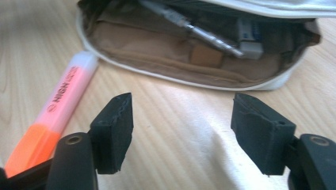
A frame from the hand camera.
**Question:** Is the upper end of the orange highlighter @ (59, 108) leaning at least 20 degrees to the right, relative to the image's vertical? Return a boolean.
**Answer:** true

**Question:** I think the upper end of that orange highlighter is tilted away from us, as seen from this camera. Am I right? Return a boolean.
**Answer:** true

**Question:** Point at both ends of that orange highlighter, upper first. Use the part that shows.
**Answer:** (91, 53) and (18, 178)

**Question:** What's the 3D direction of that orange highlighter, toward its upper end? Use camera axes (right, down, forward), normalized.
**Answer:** (0.27, -0.87, 0.40)

